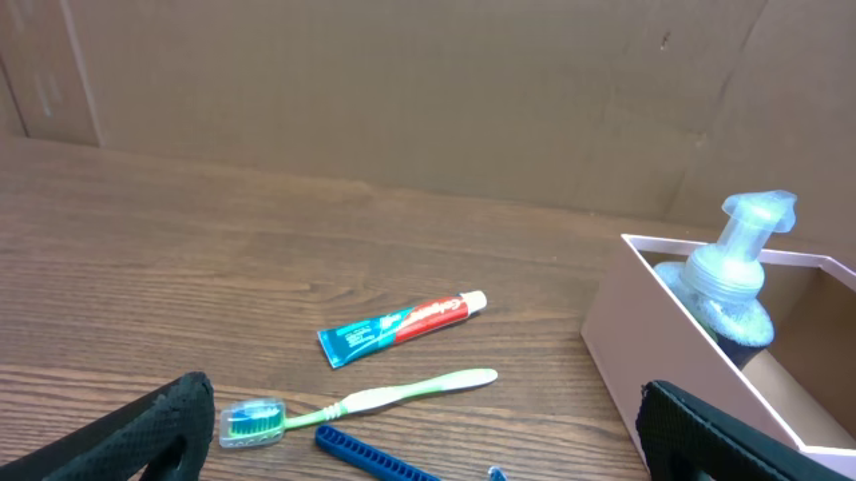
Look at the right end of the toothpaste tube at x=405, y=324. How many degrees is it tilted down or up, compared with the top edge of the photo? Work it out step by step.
Ends: right x=485, y=299; left x=322, y=351
Result: 18° up
